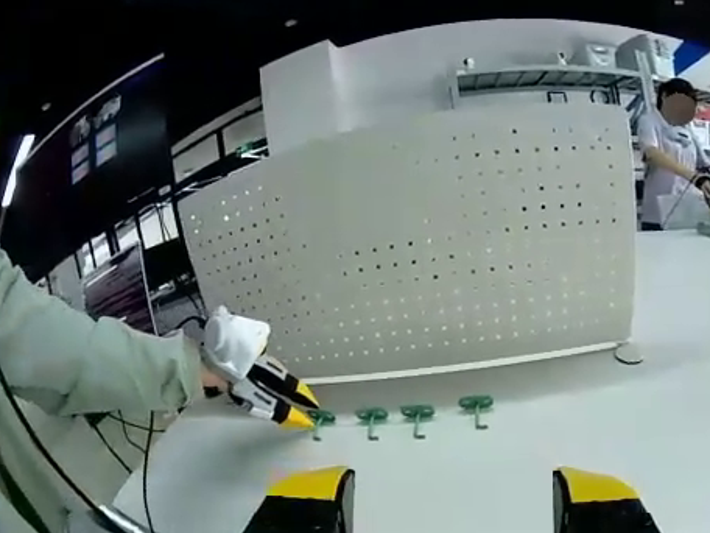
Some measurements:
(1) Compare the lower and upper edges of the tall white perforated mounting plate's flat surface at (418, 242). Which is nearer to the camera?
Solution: The upper edge
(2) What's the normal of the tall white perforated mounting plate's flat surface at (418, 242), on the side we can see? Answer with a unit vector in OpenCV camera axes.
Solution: [-0.29, 0.28, -0.92]
